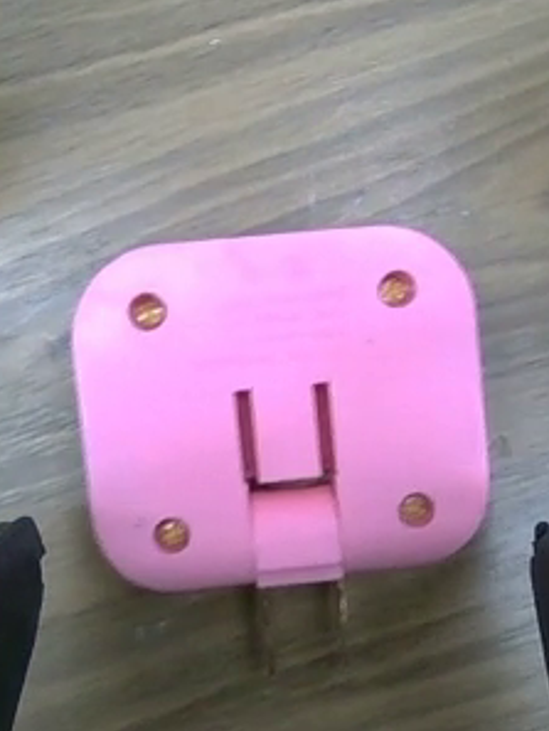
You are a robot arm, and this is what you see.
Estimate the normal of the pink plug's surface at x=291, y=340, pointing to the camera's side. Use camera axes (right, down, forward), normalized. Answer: x=0.01, y=-0.01, z=-1.00
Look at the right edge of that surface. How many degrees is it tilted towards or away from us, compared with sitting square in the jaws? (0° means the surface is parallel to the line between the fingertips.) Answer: 4° away
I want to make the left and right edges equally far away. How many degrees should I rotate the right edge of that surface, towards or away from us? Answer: Turn it 2° towards us
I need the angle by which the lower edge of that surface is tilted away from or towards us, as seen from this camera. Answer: 2° towards
